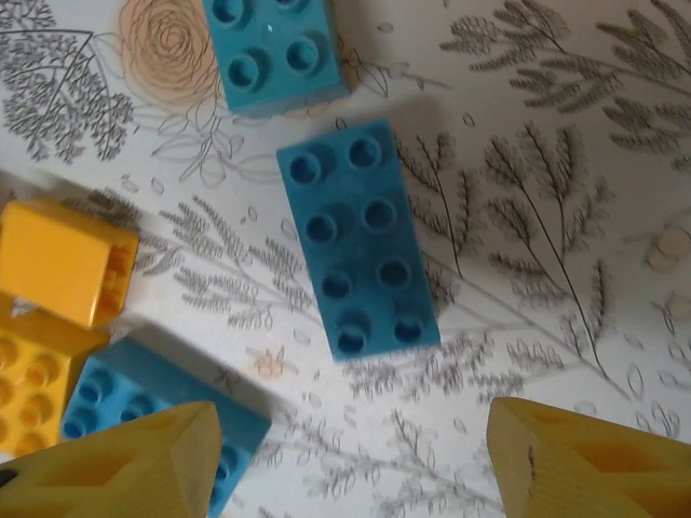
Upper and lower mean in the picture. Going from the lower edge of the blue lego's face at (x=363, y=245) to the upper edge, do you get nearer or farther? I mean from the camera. Nearer
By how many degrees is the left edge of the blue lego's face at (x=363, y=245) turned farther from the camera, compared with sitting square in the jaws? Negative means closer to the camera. 10
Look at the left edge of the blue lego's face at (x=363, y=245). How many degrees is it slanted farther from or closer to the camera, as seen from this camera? Farther by 8 degrees
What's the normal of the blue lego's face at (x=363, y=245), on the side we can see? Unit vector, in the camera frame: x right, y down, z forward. x=-0.18, y=0.18, z=-0.97
